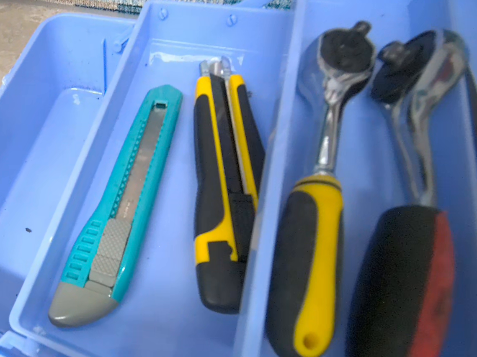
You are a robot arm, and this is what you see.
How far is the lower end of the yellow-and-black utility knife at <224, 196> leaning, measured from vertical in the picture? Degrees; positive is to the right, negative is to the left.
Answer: -1
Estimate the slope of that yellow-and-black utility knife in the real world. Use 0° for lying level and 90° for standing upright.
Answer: 2°
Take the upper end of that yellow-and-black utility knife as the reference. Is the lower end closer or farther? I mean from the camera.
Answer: closer
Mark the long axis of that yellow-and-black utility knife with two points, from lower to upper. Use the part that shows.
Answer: <222, 313> and <226, 68>
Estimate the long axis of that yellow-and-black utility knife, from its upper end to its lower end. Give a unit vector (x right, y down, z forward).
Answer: x=0.04, y=0.79, z=-0.61
